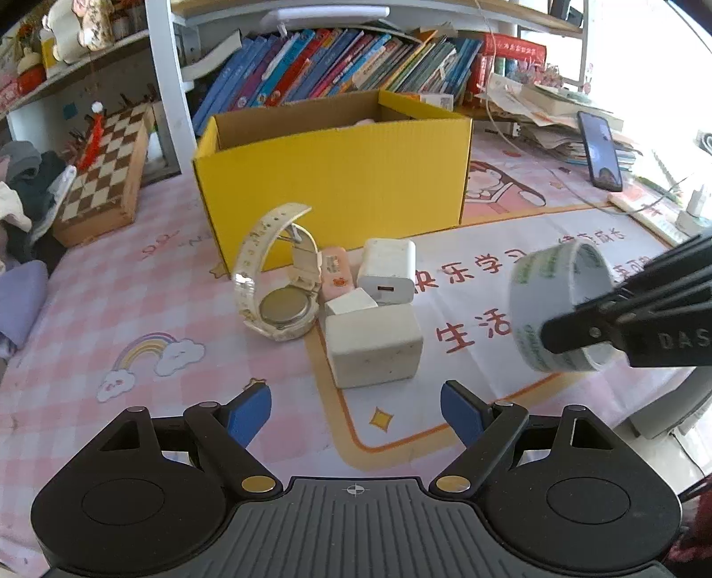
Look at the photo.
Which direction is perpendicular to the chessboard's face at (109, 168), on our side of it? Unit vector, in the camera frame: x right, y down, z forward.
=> x=0.08, y=-0.40, z=-0.91
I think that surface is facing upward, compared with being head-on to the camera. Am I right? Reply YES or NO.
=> YES
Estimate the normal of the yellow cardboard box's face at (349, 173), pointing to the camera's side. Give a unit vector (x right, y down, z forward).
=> x=0.33, y=0.63, z=-0.70
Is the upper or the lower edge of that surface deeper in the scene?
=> the lower edge
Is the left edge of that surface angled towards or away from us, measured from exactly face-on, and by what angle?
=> 20° towards us
